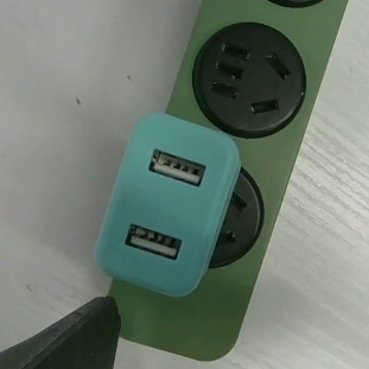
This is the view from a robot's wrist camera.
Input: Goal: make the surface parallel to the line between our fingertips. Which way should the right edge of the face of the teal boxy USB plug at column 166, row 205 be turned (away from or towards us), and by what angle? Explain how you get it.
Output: Normal (right, down, forward): (-0.09, -0.04, -0.99)
Line between the fingertips: (0.99, -0.01, -0.13)
Result: turn it towards us by 2 degrees
